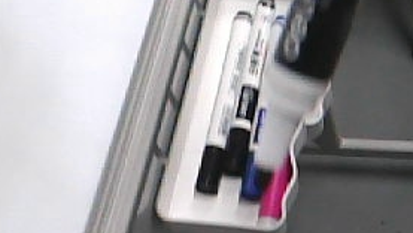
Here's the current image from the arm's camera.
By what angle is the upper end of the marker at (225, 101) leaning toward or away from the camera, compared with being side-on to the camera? away by 28°
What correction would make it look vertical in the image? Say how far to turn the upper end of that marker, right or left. turn it left by 13°
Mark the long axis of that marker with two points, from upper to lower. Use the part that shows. (246, 11) and (204, 193)
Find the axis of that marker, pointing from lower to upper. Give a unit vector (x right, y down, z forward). x=0.20, y=-0.87, z=0.44
